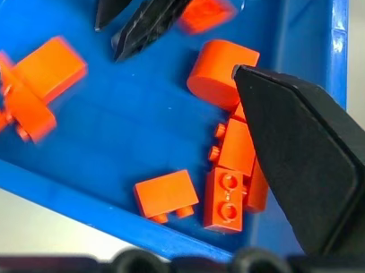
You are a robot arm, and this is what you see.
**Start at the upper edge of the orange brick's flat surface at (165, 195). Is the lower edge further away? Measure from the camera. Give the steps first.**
Normal (right, down, forward): (0.24, -0.32, -0.92)
Result: no

